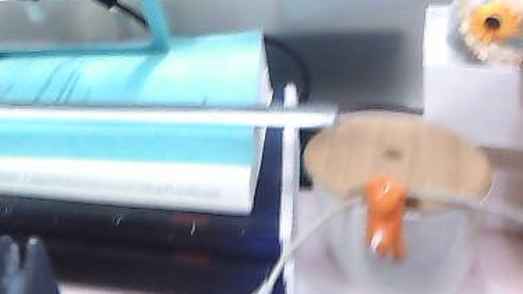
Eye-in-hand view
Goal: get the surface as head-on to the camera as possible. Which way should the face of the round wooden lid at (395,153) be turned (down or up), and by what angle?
turn it 58° down
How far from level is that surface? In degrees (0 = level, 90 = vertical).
1°
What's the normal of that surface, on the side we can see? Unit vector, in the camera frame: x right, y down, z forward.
(-0.03, -0.85, -0.53)
